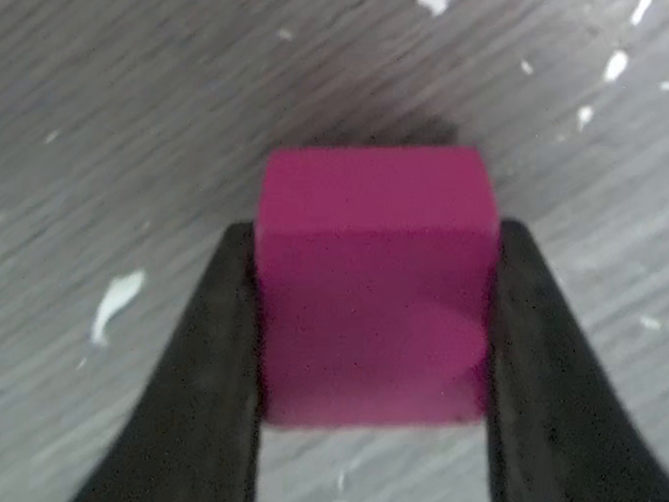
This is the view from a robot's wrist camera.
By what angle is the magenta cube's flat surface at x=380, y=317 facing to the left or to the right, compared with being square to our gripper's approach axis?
0°
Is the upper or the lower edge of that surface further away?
lower
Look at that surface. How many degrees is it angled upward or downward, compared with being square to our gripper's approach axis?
18° up
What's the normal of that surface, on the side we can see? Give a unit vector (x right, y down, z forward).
(-0.03, 0.59, -0.81)
